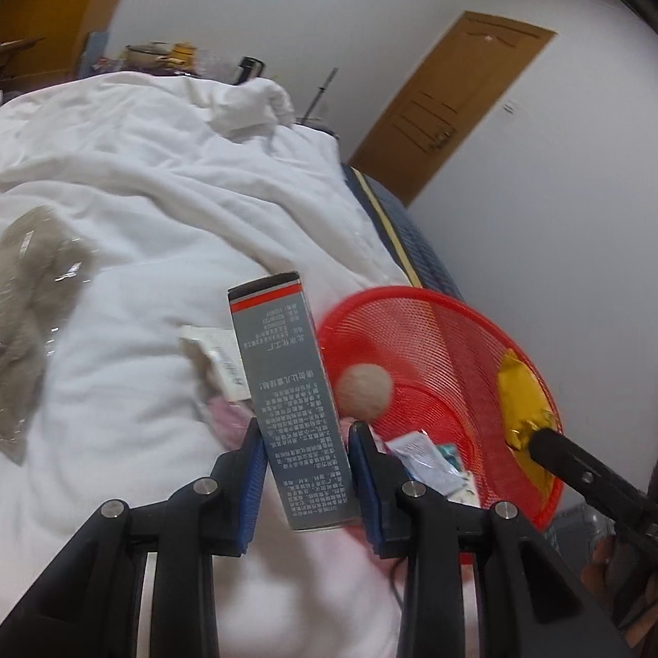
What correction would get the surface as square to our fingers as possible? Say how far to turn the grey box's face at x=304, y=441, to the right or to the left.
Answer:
Turn it 7° right
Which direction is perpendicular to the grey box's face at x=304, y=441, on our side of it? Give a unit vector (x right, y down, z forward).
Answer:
[-0.03, -0.09, -1.00]
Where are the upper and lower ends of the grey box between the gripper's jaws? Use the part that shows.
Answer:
x=262, y=278 and x=326, y=528
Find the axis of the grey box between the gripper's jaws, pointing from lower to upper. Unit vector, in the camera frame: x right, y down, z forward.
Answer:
[-0.25, -0.96, 0.13]
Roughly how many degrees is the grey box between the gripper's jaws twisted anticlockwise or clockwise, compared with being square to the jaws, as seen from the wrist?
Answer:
15° anticlockwise
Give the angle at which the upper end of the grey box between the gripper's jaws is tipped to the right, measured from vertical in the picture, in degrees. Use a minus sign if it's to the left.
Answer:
-14
